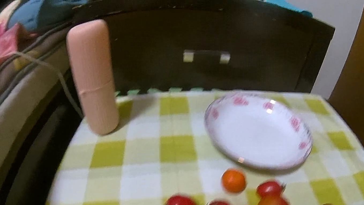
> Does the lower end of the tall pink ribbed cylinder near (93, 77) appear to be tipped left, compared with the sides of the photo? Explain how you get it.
Ends: lower (106, 133); upper (87, 22)
Result: No.
